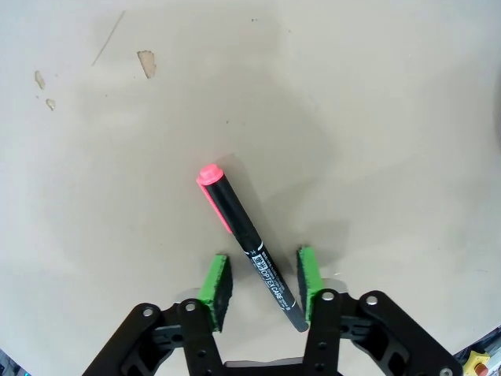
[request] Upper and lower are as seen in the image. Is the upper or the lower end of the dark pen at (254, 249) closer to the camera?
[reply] Upper.
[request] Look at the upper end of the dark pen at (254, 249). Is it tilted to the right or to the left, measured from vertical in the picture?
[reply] Left.
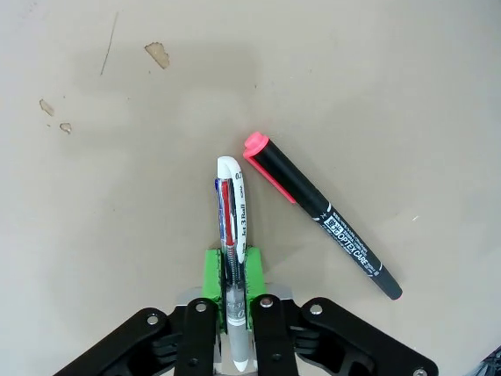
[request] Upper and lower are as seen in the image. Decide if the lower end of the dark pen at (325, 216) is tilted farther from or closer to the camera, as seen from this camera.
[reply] Farther.
